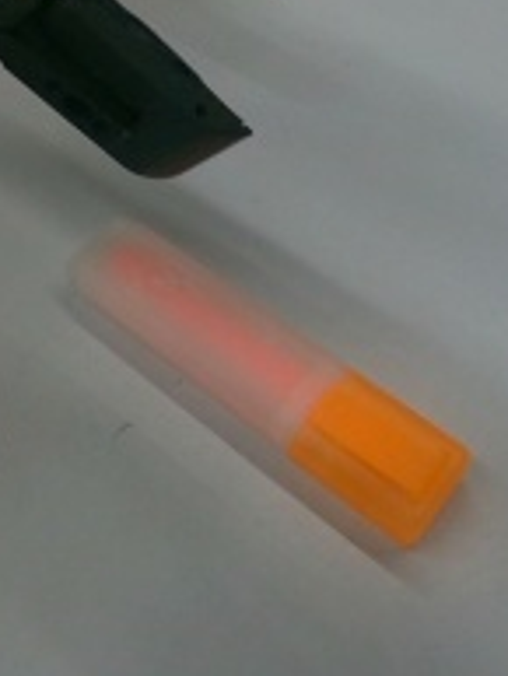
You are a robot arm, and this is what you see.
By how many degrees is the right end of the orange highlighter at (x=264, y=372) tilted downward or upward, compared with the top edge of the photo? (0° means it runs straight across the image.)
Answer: Down by 37 degrees
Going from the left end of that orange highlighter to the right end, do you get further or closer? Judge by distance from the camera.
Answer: Closer
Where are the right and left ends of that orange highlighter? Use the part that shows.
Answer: (x=442, y=508) and (x=93, y=242)
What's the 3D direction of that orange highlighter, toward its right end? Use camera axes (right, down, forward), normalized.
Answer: x=0.72, y=0.53, z=-0.45
